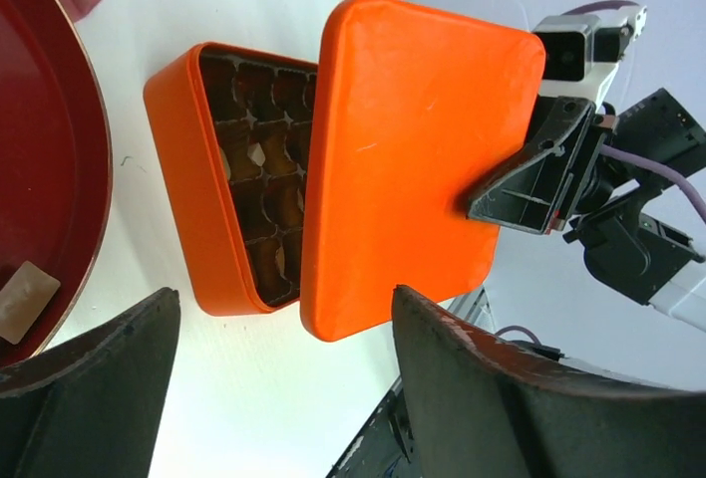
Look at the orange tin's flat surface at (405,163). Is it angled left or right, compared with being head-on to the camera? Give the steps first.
Normal (right, down, forward): [0.67, 0.30, -0.68]
Result: Right.
